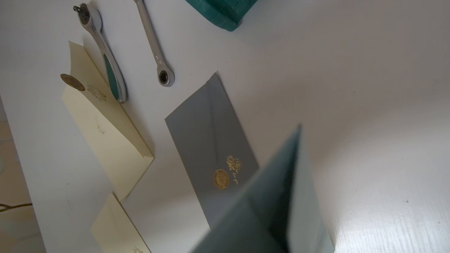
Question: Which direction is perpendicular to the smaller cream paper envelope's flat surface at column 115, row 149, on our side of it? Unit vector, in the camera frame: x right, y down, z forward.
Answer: x=-0.65, y=0.00, z=-0.76

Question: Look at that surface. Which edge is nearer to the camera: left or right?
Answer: the right edge

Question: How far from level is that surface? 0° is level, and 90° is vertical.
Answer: 1°

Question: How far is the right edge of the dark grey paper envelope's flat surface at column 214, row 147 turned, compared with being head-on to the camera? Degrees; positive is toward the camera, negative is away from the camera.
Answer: 43

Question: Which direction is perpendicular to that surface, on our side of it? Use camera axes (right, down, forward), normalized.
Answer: x=-0.64, y=-0.02, z=-0.77

